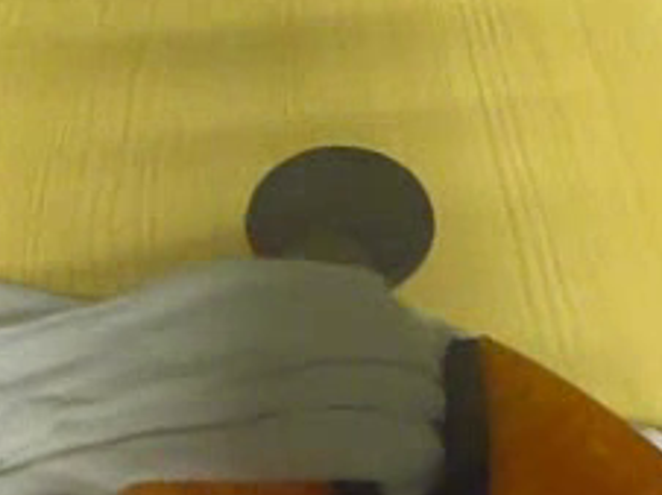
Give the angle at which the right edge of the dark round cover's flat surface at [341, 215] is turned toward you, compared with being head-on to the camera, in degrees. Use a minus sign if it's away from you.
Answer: 0
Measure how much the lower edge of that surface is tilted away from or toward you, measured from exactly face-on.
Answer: Toward by 21 degrees.
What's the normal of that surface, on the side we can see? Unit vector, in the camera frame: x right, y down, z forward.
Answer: x=-0.01, y=-0.32, z=-0.95
